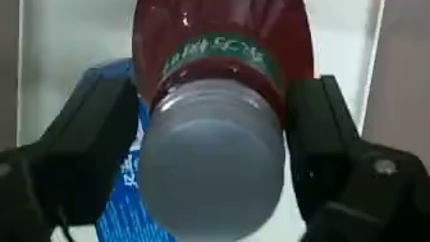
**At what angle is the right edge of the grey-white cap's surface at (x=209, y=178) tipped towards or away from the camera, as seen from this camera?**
6° towards the camera.

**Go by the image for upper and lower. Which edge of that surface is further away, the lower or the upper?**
The lower edge.

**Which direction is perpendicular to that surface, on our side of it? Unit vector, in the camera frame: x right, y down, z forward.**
x=-0.07, y=0.52, z=-0.85

